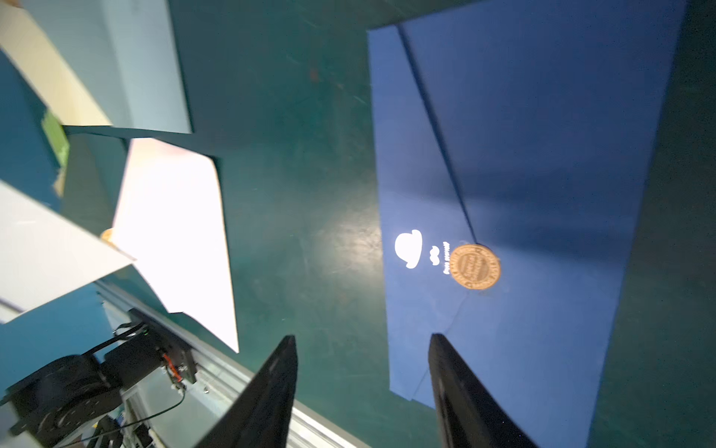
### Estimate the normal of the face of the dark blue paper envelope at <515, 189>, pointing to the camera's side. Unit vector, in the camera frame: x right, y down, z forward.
(-0.48, 0.33, -0.81)

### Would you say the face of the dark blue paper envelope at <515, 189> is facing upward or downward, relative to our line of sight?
Down.

